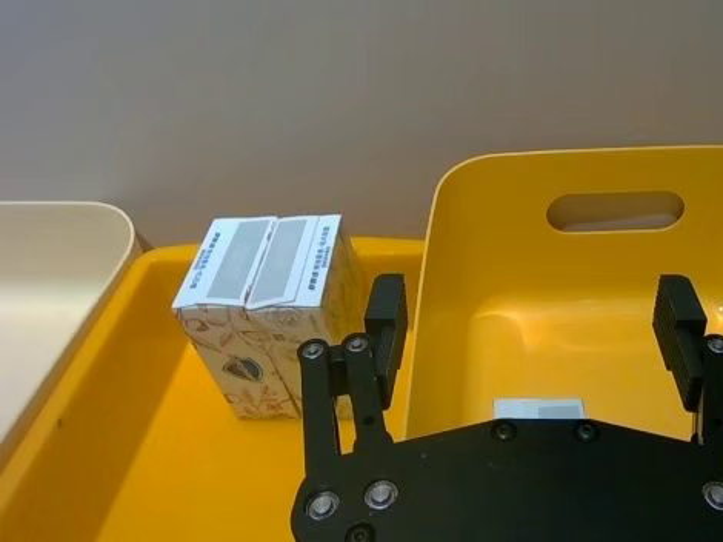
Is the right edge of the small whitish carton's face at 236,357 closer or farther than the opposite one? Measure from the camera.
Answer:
Closer.
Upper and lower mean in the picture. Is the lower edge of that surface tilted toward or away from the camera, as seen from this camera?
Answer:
Away from the camera.
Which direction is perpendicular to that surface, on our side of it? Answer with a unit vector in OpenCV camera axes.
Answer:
[-0.18, 0.74, -0.65]
